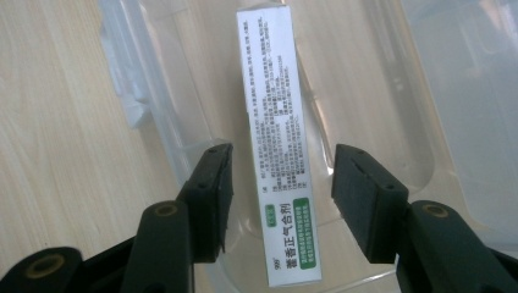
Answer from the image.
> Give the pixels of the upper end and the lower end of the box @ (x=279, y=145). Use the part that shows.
(x=263, y=6) and (x=295, y=284)
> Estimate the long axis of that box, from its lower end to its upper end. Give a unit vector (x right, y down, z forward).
x=-0.11, y=-0.99, z=-0.03
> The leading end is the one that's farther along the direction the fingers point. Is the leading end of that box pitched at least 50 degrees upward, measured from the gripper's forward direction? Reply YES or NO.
YES
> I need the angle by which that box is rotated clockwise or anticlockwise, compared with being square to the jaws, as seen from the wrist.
anticlockwise by 7 degrees
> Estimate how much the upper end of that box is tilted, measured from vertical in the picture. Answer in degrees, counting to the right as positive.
-6
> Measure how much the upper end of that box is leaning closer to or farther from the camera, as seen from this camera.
closer by 2 degrees
